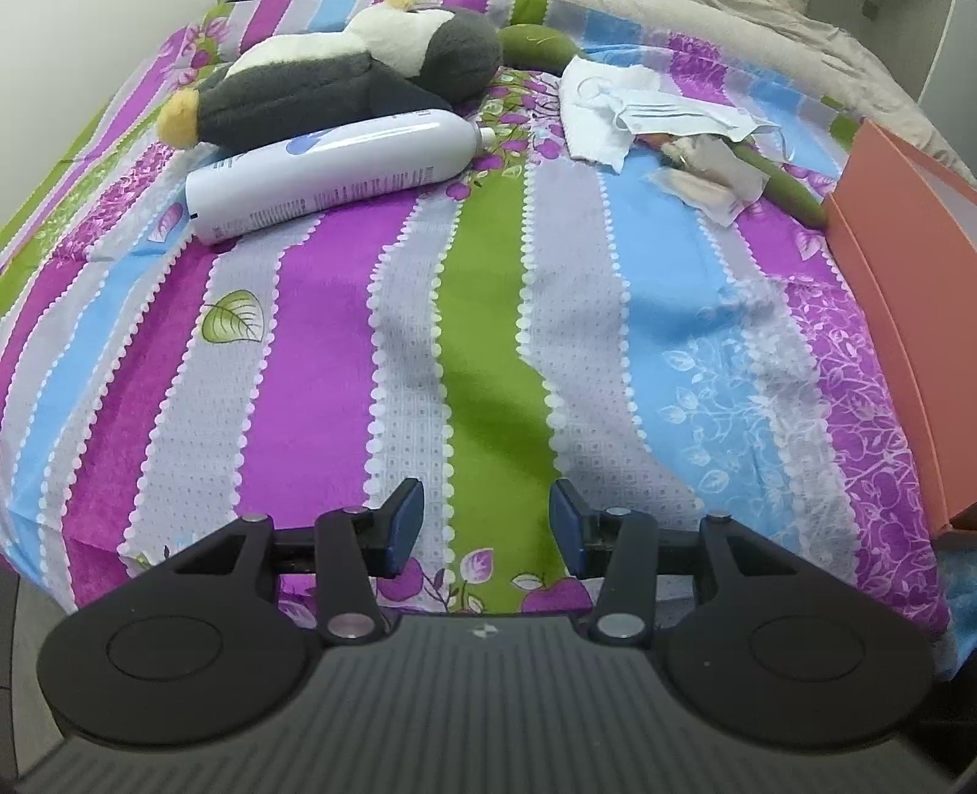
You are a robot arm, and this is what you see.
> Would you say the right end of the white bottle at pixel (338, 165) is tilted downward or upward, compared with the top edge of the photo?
up
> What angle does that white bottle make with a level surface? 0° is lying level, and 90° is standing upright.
2°
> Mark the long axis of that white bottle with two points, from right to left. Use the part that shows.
(493, 134) and (190, 215)
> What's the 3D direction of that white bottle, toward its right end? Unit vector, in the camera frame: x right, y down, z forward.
[0.90, -0.34, 0.27]
